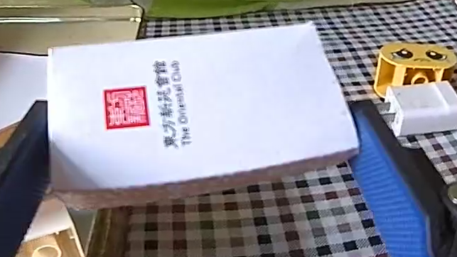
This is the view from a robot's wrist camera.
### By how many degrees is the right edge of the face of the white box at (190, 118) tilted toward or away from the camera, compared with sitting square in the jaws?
away from the camera by 3 degrees

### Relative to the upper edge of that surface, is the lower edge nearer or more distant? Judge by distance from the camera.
nearer

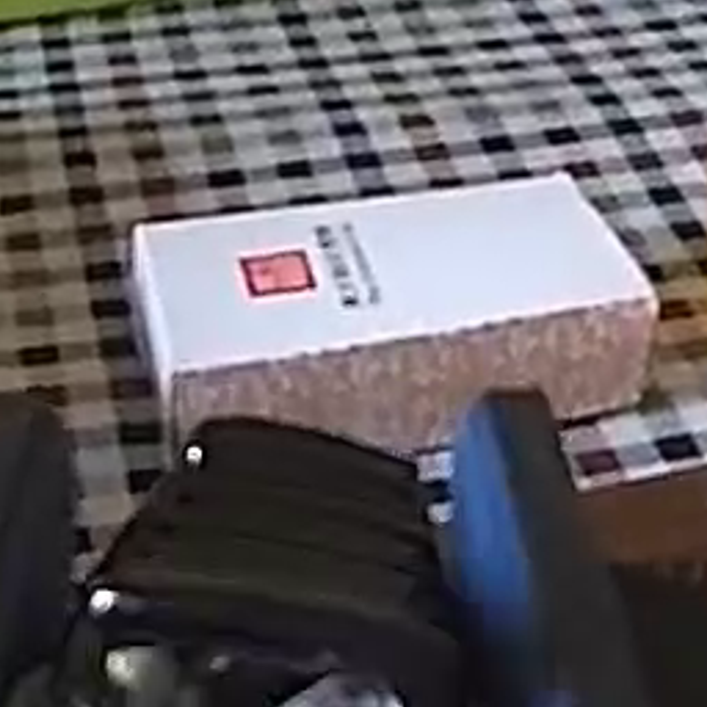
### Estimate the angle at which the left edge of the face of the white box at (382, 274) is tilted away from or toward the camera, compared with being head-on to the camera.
0 degrees

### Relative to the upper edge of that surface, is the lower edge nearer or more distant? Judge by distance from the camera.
nearer

